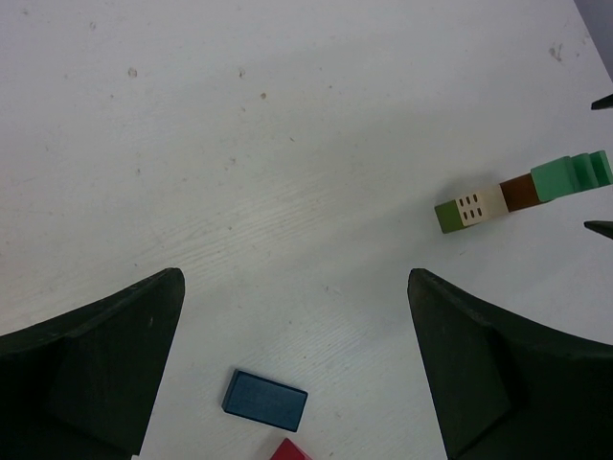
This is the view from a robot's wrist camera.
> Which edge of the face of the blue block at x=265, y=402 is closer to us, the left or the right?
left
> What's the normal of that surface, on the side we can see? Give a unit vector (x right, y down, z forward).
(0.32, -0.18, -0.93)
